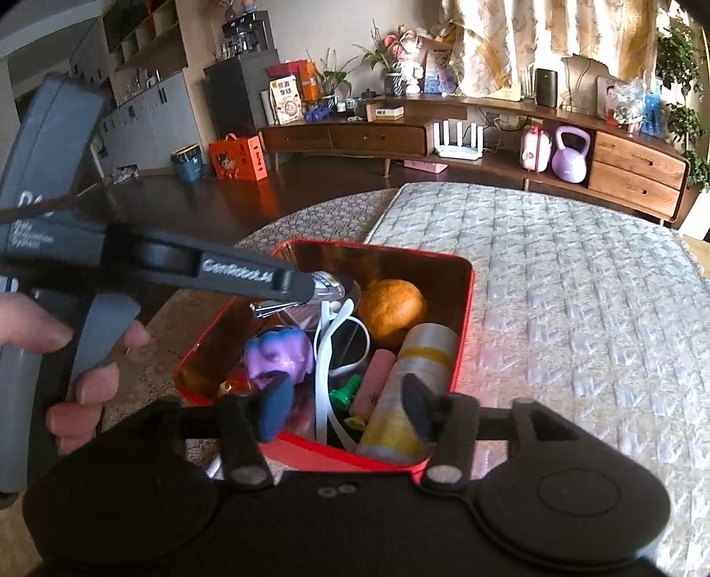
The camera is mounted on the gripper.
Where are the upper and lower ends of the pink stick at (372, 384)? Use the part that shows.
(387, 350) and (357, 418)
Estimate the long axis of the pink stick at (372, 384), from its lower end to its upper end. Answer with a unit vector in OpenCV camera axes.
[0.38, -0.66, 0.65]
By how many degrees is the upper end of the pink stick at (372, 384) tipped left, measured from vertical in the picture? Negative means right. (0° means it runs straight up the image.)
-24
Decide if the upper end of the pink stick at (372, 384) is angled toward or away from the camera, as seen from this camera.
Away from the camera.
